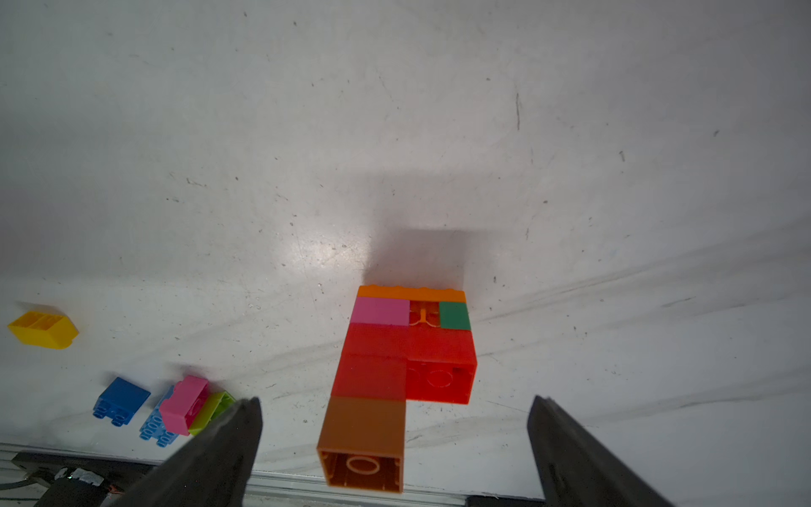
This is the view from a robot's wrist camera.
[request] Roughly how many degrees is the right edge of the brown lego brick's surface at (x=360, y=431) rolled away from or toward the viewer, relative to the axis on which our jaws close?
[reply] 1° away.
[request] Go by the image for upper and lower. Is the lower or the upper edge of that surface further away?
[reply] Upper.
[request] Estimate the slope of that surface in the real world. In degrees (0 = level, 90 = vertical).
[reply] 87°.
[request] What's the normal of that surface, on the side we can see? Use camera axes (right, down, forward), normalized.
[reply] (0.05, -0.81, -0.58)
